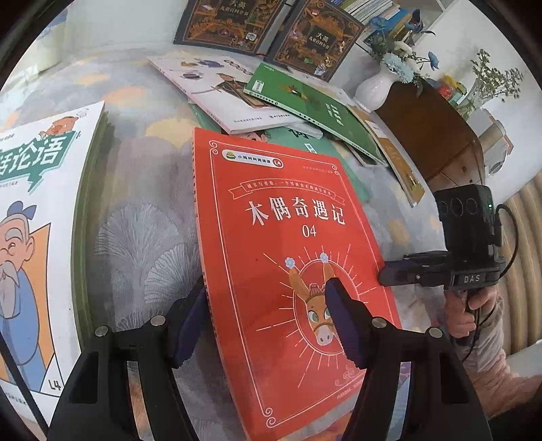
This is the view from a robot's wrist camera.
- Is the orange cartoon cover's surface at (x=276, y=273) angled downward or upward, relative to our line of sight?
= Up.
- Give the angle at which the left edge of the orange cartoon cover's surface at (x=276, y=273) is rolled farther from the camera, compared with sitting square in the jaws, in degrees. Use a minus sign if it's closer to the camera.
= -26
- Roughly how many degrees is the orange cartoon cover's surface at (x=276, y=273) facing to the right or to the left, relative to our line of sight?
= Right by 30°.
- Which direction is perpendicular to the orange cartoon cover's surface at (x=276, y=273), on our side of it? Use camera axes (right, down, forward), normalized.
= x=0.46, y=-0.44, z=-0.77
